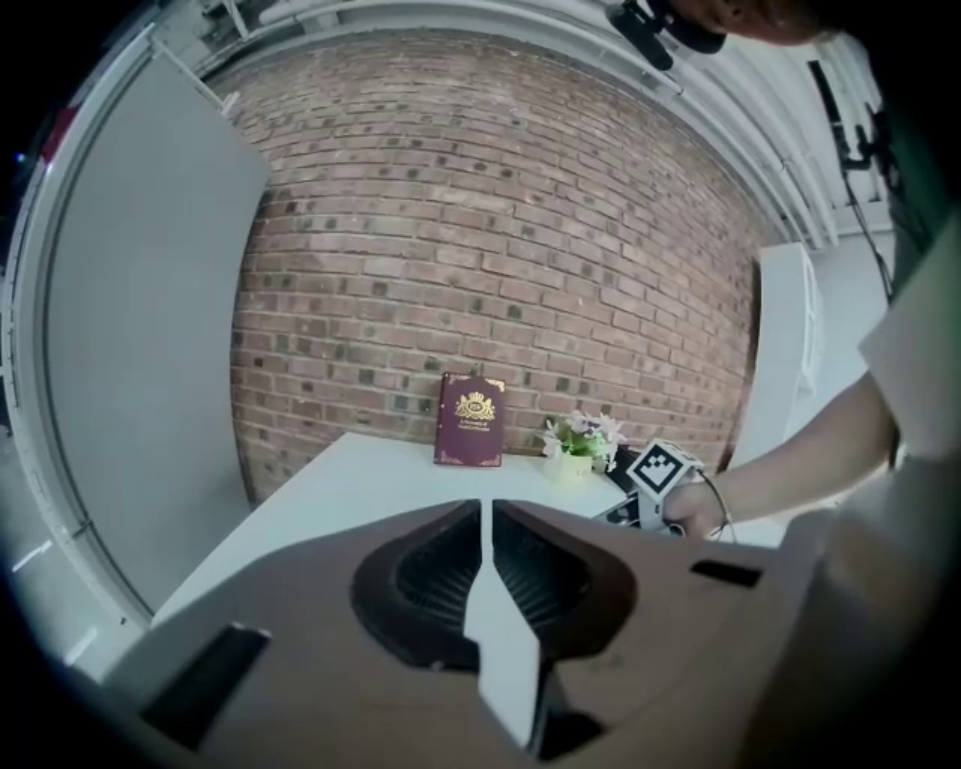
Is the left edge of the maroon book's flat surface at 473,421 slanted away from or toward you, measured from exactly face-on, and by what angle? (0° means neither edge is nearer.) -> 13 degrees toward
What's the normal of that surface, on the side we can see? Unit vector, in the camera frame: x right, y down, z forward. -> x=0.26, y=-0.24, z=-0.94
